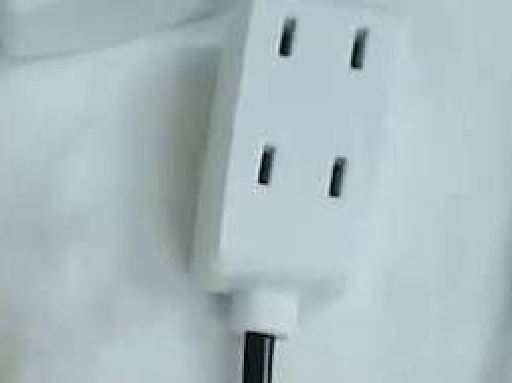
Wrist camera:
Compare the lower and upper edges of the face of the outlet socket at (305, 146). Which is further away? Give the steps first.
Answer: Normal (right, down, forward): [0.21, -0.27, -0.94]
Result: Upper
